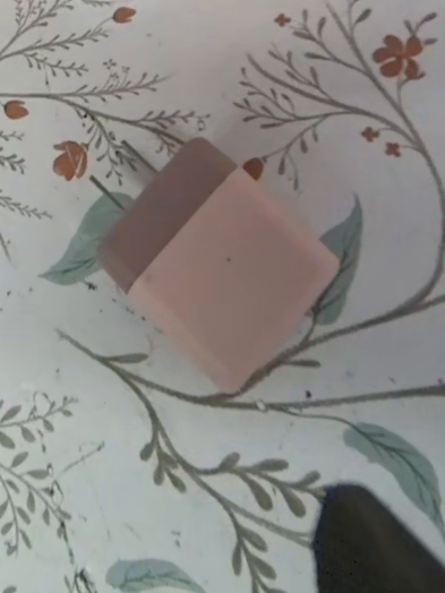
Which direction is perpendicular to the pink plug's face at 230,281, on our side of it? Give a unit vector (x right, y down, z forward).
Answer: (0.02, -0.07, -1.00)
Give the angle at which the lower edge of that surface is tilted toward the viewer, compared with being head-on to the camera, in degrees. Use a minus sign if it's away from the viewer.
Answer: 5
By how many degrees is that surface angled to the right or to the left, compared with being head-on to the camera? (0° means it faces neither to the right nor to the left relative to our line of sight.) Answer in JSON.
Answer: {"direction": "right", "degrees": 2}
